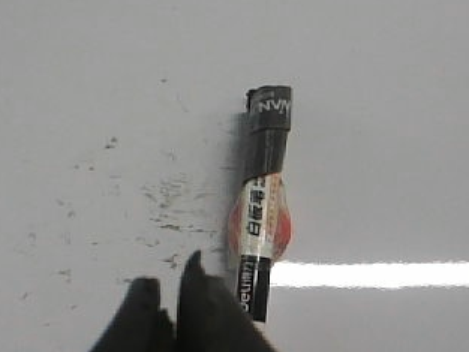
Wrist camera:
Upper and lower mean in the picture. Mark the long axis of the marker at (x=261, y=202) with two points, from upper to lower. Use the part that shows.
(x=273, y=85) and (x=249, y=320)

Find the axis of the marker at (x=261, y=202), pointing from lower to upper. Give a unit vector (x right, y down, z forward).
[0.11, -0.98, 0.16]

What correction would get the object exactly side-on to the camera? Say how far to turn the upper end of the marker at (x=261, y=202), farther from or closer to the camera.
Turn it 8° closer to the camera

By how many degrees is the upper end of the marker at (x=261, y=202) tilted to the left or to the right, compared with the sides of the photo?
6° to the right

